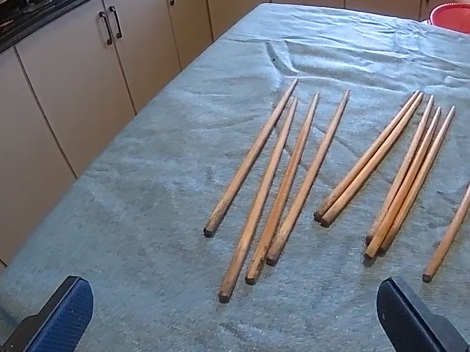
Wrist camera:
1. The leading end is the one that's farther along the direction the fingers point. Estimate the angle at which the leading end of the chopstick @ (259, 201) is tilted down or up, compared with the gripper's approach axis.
31 deg up
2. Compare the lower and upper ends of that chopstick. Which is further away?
the upper end
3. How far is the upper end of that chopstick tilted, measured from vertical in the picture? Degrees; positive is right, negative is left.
20
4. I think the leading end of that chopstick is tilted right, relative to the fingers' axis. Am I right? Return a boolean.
true
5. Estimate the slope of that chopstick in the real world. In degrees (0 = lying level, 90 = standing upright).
1 deg
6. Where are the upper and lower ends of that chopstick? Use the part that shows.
(296, 98) and (221, 302)
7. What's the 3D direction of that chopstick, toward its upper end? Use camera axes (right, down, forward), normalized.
[0.31, -0.67, 0.67]
